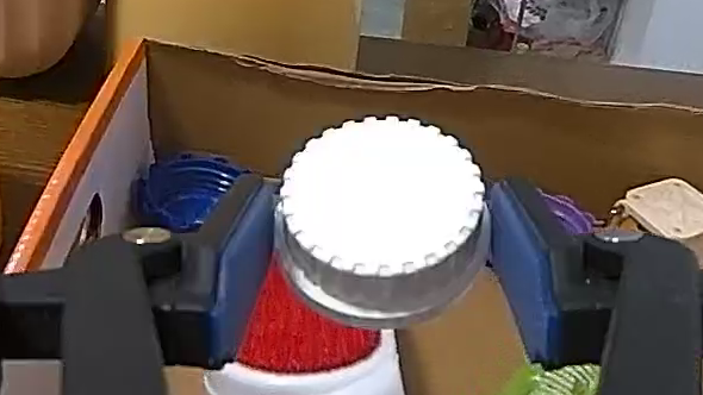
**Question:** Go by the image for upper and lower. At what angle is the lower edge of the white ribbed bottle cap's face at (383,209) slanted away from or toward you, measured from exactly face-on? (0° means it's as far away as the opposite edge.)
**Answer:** Toward by 41 deg

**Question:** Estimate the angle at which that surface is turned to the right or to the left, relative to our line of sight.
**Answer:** Left by 2 deg

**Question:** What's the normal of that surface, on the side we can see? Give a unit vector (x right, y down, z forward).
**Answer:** [-0.05, -0.66, -0.75]

